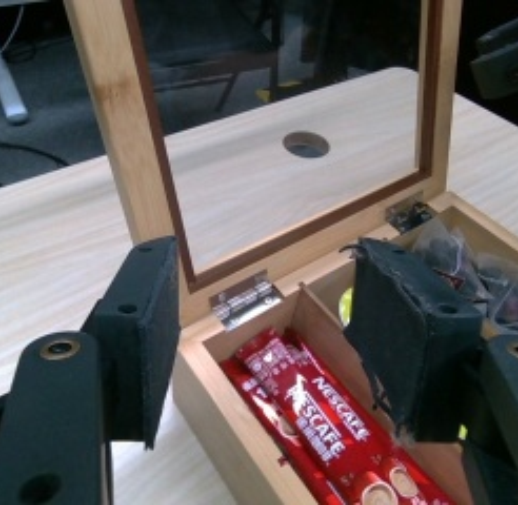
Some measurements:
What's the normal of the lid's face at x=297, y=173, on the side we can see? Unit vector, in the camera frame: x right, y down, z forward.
[0.62, 0.26, -0.74]

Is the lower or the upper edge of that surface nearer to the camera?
upper

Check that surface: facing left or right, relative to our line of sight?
right

